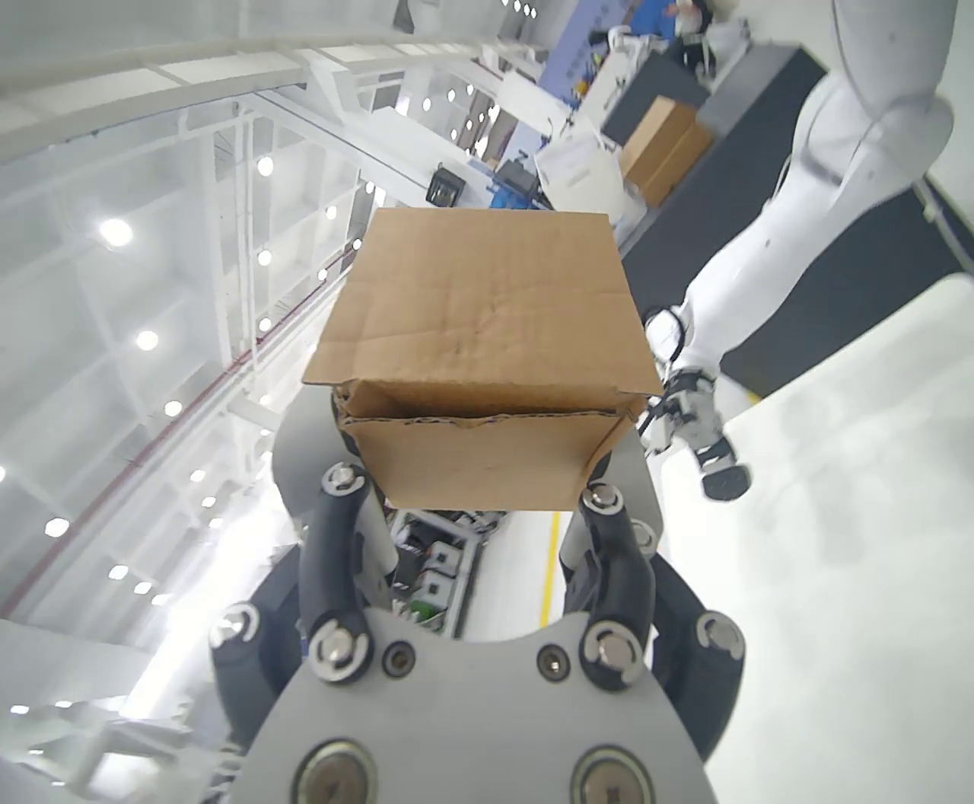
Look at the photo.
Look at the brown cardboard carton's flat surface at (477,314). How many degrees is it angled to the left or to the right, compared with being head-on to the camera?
2 degrees left.

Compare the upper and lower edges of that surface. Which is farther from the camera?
Upper.

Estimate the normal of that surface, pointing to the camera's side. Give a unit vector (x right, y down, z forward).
[-0.01, -0.55, -0.83]

